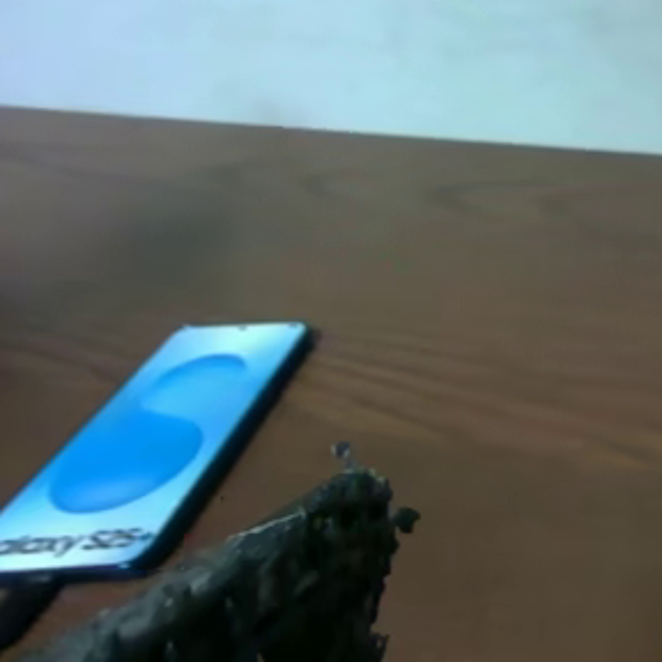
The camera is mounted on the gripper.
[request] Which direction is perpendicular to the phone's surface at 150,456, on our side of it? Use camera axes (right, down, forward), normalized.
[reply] (-0.27, -0.81, -0.53)
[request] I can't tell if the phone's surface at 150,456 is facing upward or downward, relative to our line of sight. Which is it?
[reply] Up.
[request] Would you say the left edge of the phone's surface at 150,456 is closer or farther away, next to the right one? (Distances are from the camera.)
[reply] Farther away.
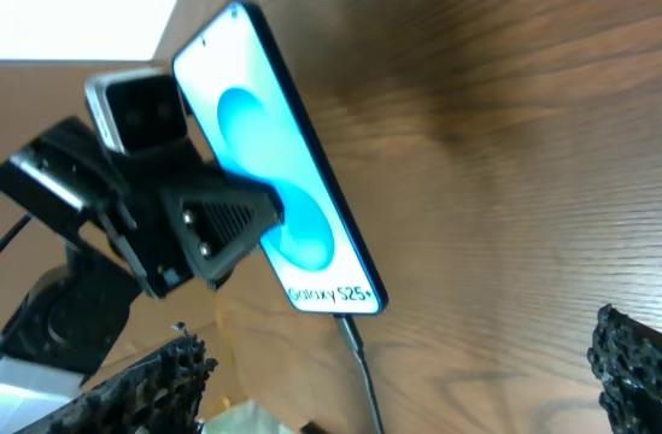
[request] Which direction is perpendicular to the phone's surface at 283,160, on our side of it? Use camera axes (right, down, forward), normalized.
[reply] (-0.62, 0.44, -0.65)
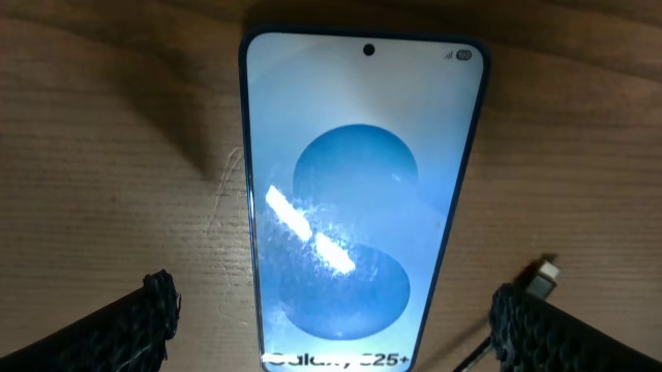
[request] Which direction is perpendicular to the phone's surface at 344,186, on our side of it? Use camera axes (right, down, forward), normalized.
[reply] (0.05, 0.46, -0.89)
